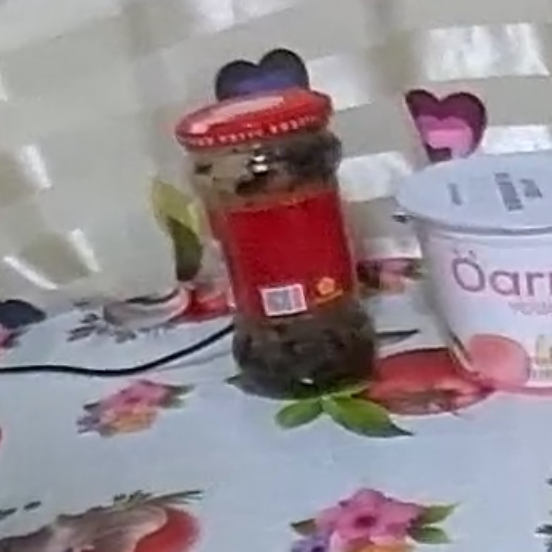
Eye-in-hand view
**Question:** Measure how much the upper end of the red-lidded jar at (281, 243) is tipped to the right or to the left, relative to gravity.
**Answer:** 1 deg right

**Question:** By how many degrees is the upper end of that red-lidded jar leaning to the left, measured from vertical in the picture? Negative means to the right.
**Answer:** 12

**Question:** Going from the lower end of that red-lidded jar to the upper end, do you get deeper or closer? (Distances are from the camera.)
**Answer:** Closer

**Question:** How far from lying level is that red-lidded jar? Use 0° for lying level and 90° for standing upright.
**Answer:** 89 deg

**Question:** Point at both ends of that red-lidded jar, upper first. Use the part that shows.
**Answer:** (249, 94) and (312, 394)

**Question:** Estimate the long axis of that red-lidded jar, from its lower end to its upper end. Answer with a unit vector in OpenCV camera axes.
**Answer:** (-0.19, -0.92, -0.34)

